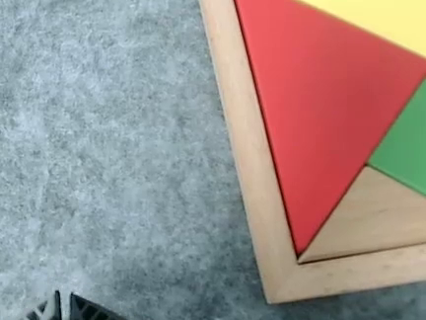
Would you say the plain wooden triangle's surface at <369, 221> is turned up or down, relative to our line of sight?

up

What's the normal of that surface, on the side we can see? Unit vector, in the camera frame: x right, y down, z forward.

[-0.05, -0.31, -0.95]

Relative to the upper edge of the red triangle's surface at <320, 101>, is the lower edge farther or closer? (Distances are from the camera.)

closer

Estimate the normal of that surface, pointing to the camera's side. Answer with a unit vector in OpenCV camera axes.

[-0.09, -0.33, -0.94]

